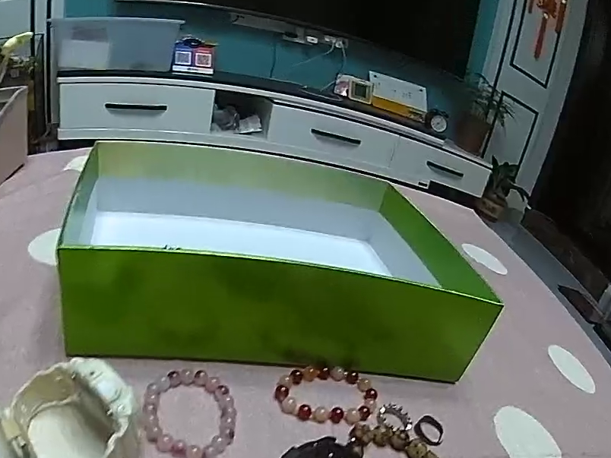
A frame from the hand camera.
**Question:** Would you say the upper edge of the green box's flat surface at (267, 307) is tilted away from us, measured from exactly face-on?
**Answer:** Nope

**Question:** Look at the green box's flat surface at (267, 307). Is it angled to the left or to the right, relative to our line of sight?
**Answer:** Right

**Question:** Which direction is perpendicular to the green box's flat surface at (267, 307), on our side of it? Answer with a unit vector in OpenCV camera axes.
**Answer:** (0.26, 0.45, -0.85)

